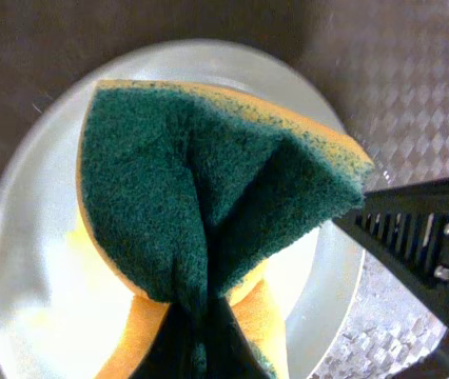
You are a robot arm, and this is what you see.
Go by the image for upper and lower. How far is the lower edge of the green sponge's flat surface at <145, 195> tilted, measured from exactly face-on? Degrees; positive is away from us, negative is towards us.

-1

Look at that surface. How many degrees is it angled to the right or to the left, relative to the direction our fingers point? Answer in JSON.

{"direction": "right", "degrees": 2}

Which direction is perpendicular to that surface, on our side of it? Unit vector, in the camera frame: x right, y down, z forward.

(0.10, -0.03, -0.99)

